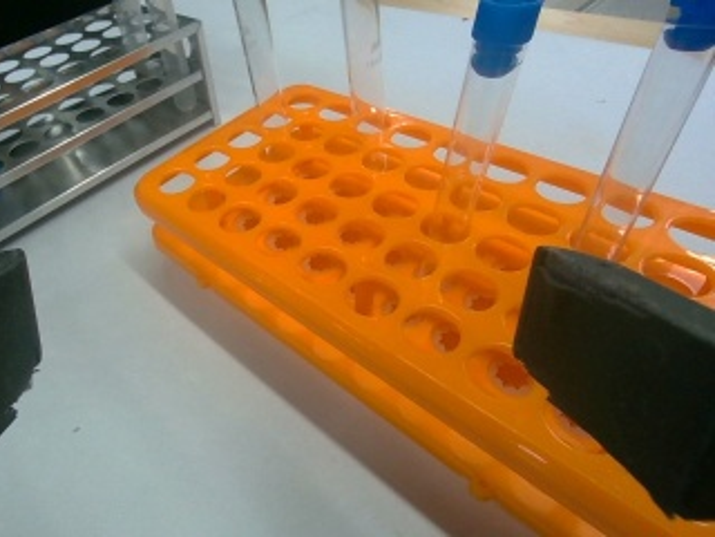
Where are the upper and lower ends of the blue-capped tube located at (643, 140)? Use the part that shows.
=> (704, 0) and (596, 255)
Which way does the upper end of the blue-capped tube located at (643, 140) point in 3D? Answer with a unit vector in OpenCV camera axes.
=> (0.03, -0.79, -0.62)
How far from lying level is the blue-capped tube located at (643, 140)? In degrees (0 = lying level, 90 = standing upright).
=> 82 degrees
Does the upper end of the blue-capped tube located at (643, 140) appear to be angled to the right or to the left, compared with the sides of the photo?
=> right
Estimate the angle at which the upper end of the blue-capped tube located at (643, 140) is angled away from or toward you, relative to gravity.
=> 7 degrees away
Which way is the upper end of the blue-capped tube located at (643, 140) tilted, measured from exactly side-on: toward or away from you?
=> toward
